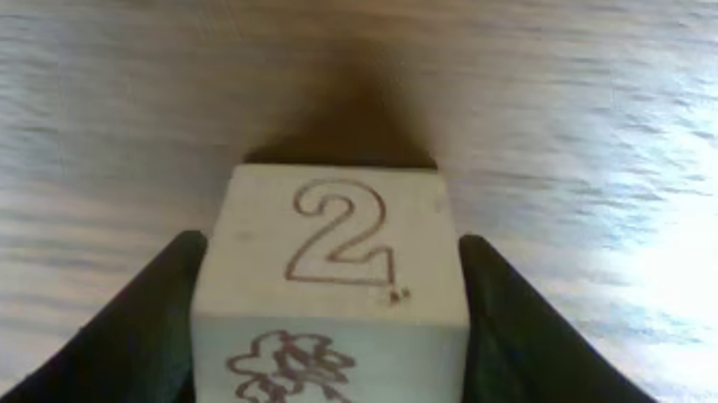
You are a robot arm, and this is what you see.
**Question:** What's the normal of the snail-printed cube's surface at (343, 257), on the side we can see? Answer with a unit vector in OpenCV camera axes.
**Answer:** [0.05, -0.84, -0.54]

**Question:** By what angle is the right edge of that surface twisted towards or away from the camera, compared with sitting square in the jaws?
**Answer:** 2° away

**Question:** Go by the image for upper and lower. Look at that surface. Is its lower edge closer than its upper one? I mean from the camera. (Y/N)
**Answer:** Y

